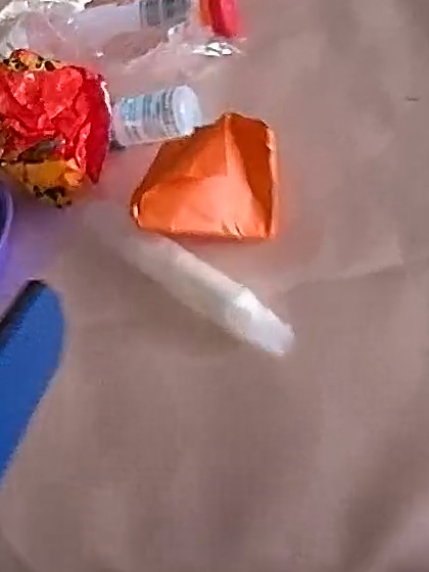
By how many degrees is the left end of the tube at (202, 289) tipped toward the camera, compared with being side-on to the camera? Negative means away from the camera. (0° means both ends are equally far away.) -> -40
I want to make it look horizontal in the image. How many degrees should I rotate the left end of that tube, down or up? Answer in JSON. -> {"turn": "down", "degrees": 33}
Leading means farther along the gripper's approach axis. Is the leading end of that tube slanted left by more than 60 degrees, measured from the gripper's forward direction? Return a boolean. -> false
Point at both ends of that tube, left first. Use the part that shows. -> (114, 229) and (293, 346)
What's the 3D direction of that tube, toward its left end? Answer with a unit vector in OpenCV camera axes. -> (-0.66, -0.43, 0.62)
